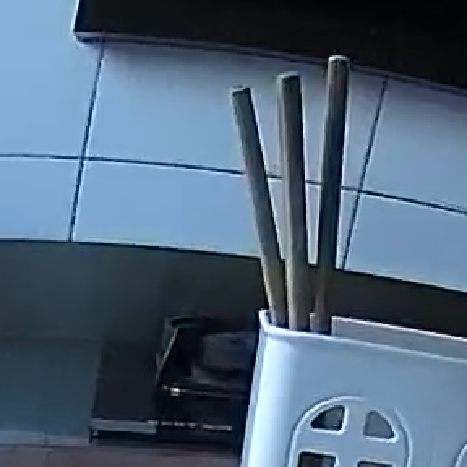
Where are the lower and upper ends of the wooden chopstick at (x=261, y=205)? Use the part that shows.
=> (x=283, y=325) and (x=239, y=86)
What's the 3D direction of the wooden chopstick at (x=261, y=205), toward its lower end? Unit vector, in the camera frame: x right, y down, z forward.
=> [0.18, 0.94, 0.29]
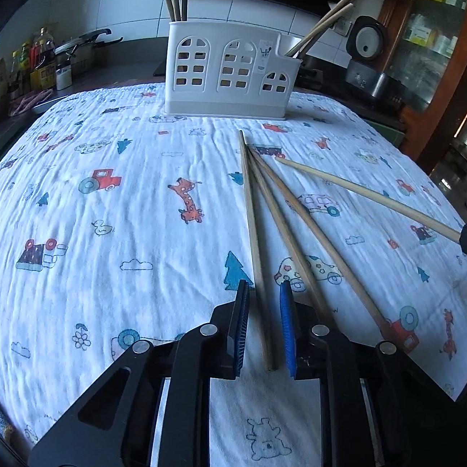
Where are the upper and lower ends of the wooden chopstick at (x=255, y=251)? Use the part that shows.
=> (x=241, y=130) and (x=271, y=370)
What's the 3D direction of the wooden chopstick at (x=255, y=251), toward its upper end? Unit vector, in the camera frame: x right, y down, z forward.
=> [-0.04, -0.80, 0.60]
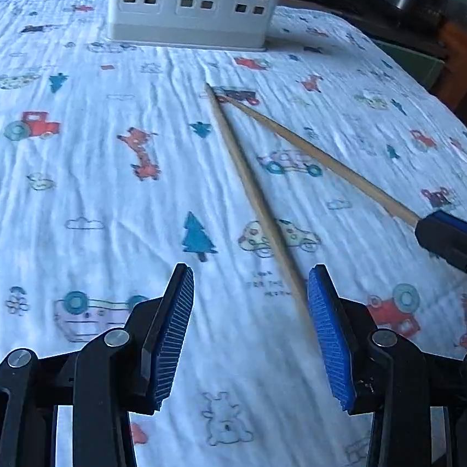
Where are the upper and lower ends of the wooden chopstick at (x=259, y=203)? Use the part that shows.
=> (x=204, y=84) and (x=313, y=321)
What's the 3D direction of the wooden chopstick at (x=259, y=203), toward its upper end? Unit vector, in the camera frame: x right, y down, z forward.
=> [-0.31, -0.81, 0.49]
